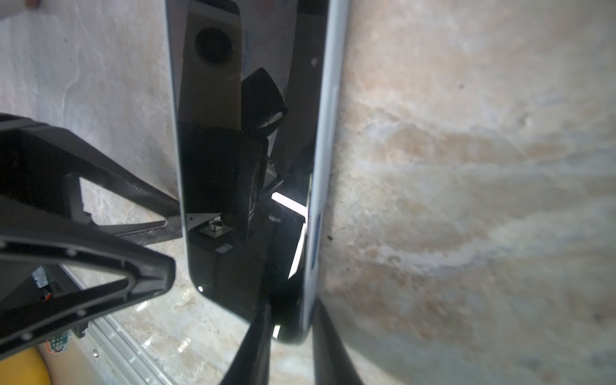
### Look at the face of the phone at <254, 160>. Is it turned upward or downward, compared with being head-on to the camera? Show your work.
Normal (right, down, forward): x=-0.35, y=0.24, z=-0.90
Result: Down.

